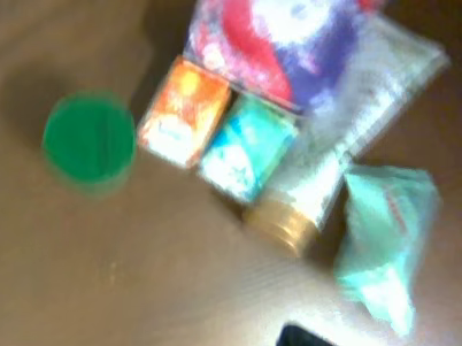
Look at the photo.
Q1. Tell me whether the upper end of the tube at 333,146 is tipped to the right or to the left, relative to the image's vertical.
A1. right

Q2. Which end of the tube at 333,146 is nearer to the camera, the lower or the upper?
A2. lower

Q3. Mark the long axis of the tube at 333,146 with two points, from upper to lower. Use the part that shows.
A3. 420,27 and 265,238

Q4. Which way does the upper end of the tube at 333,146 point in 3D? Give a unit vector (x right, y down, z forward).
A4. x=0.54, y=-0.78, z=0.30

